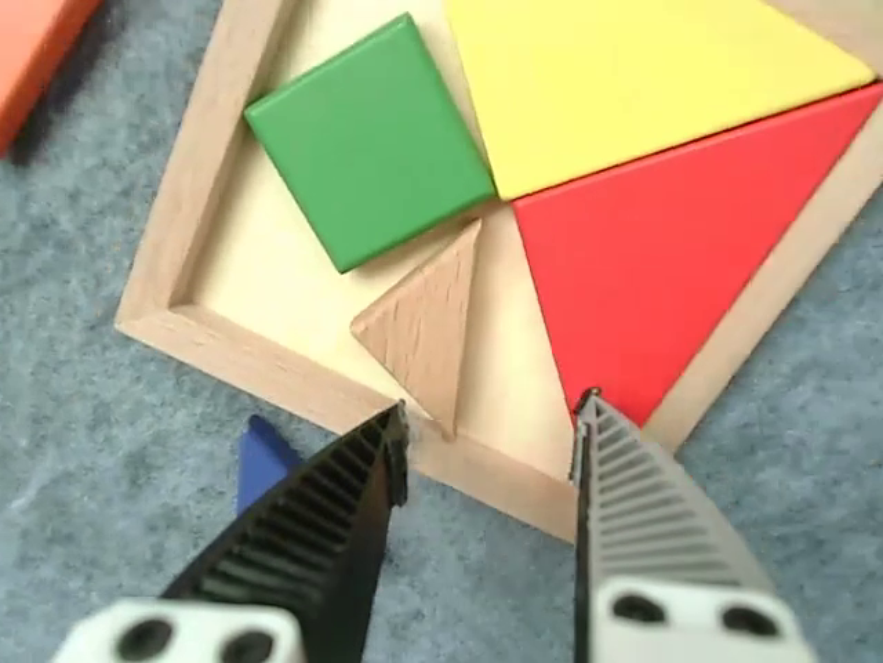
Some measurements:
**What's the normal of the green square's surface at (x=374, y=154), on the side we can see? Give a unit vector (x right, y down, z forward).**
(-0.04, 0.35, -0.94)

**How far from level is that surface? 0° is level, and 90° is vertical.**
1 degree

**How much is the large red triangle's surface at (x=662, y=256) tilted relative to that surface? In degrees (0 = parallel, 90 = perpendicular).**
1 degree

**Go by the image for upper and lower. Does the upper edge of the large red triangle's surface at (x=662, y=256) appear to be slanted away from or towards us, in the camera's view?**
Towards

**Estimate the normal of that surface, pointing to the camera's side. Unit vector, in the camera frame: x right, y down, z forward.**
(-0.03, 0.36, -0.93)

